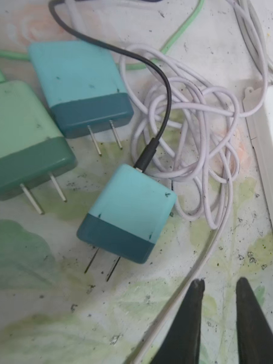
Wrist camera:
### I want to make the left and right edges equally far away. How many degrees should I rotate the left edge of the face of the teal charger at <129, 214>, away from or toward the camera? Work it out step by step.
Normal (right, down, forward): x=0.10, y=-0.09, z=-0.99
Result: turn it away from the camera by 4 degrees

